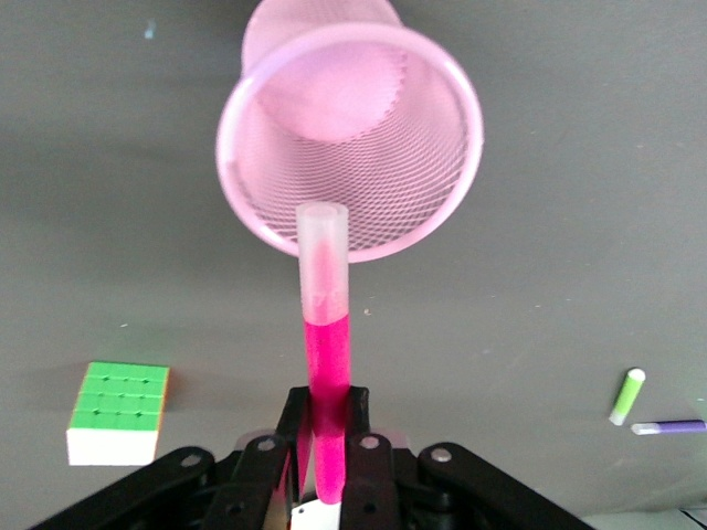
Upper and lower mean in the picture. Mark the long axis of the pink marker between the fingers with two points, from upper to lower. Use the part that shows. column 321, row 202 and column 332, row 504
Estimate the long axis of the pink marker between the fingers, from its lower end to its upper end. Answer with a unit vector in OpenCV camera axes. [0.00, -0.88, -0.47]
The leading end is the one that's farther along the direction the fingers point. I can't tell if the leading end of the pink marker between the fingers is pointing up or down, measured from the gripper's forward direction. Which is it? Down.
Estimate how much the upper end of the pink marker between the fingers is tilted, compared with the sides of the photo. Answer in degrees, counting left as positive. 2
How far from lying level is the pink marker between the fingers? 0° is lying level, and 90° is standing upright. 15 degrees.
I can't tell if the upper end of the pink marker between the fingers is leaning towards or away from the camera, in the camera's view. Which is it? Towards.
